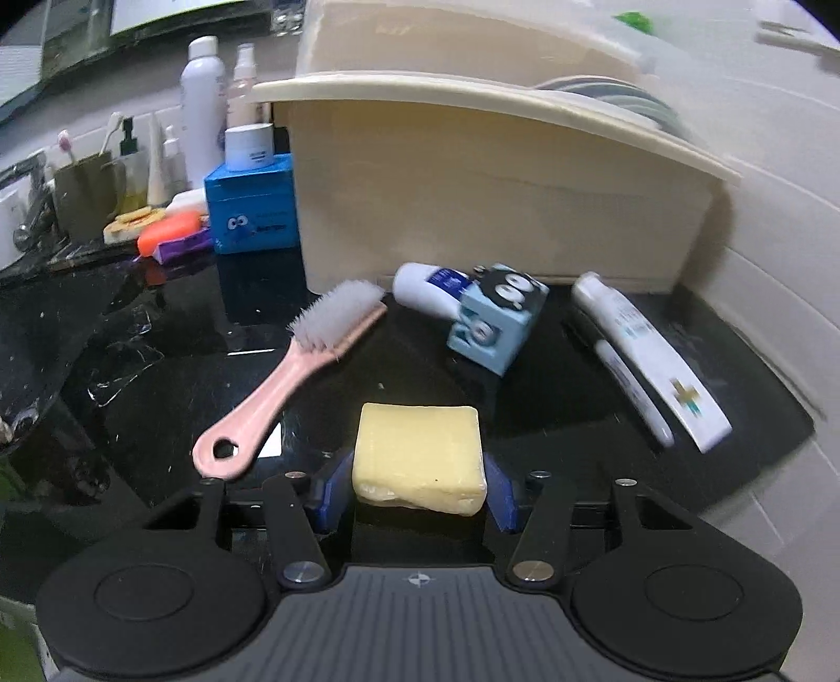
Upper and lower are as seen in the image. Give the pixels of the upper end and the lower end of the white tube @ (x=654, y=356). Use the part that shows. (x=578, y=278) and (x=721, y=440)
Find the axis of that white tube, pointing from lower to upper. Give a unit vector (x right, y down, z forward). x=-0.47, y=-0.69, z=0.55
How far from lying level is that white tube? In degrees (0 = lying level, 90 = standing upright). 10°
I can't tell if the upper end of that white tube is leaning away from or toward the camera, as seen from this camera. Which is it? away from the camera
